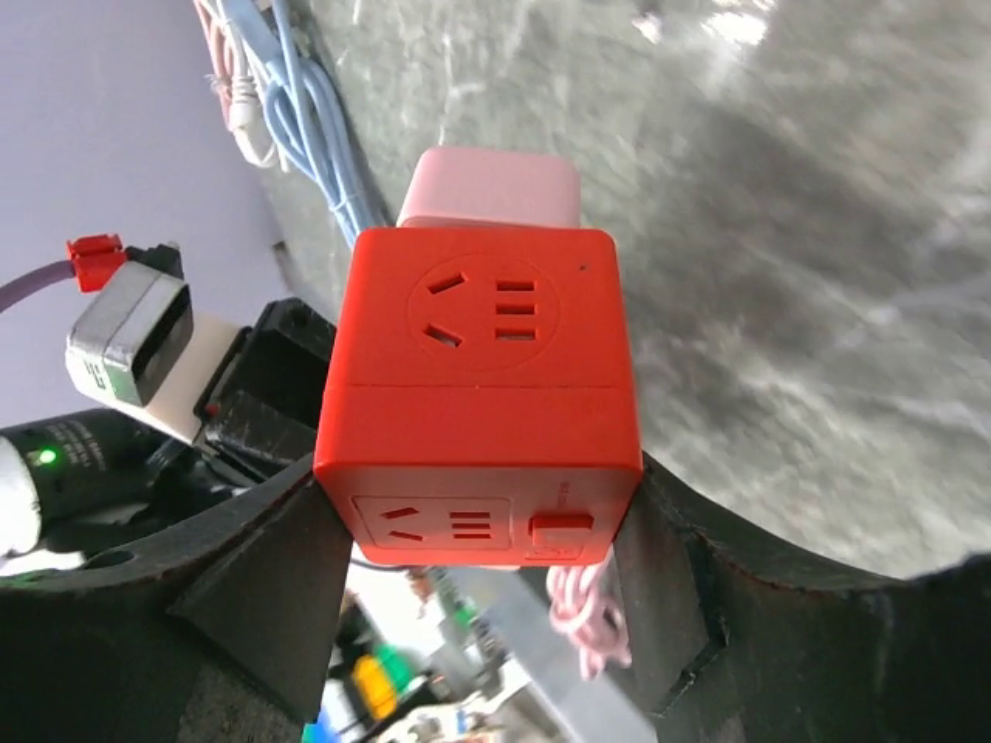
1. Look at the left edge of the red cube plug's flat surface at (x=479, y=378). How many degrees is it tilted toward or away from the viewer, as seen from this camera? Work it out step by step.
Normal (right, down, forward): (-0.02, -0.50, -0.87)
Result: away by 3 deg
